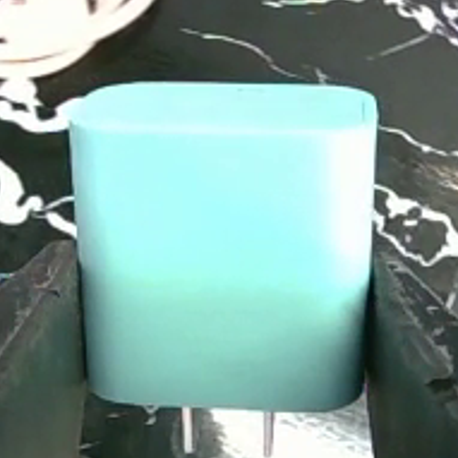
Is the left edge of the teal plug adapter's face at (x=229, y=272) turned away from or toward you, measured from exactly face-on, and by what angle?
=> away by 4 degrees
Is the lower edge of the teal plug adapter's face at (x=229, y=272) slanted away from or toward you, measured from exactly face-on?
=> away
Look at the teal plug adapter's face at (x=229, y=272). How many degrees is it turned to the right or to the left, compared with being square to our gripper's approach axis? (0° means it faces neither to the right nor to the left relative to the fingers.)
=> left by 3 degrees
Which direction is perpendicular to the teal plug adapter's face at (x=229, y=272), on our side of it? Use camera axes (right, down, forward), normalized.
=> (-0.06, 0.35, -0.94)
